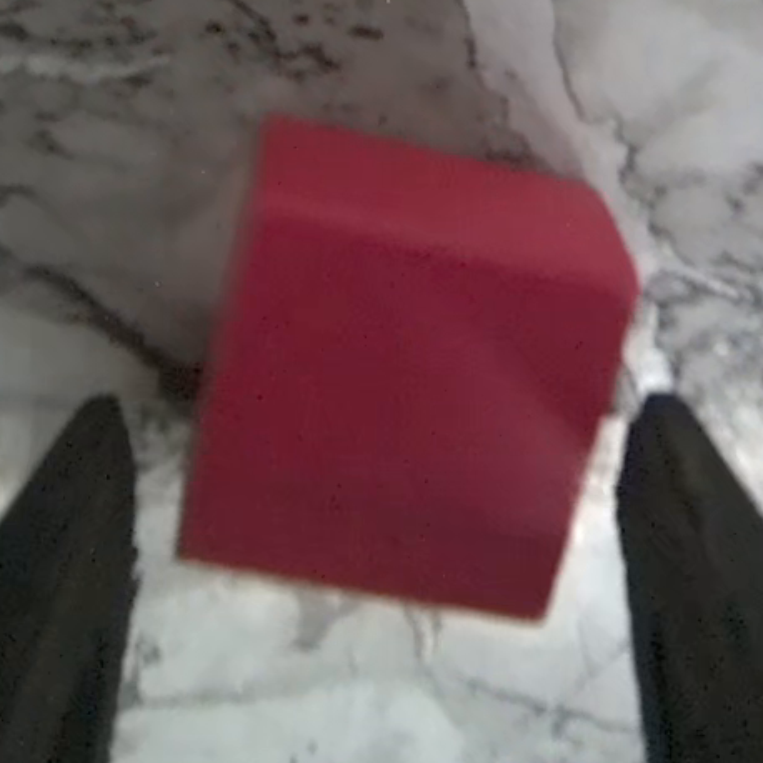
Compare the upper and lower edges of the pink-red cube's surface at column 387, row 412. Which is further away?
Lower.
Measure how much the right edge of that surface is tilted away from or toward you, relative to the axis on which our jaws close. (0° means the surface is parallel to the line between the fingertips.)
5 degrees away.
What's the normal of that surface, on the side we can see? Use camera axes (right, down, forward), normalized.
[0.10, 0.51, -0.85]
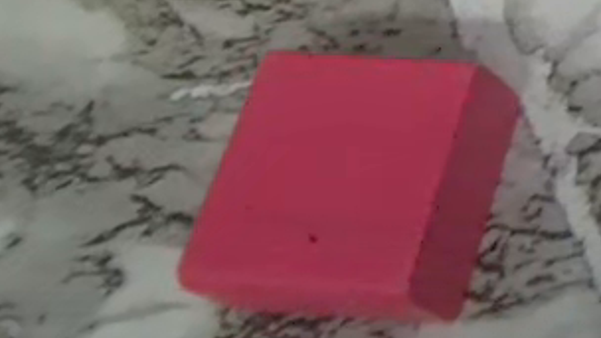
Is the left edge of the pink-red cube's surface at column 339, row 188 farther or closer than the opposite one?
Farther.
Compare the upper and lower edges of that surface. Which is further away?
Upper.
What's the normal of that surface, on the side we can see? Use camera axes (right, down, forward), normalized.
[-0.48, -0.31, -0.82]
